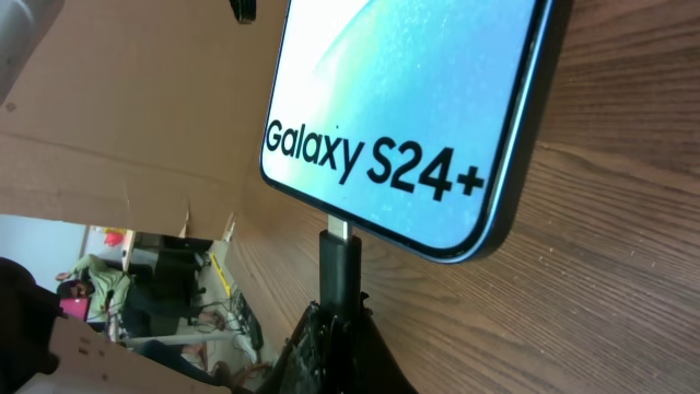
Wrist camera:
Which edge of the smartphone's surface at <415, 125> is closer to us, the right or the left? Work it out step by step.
Normal (right, down, forward): x=-0.73, y=-0.09, z=-0.68
Result: Right.
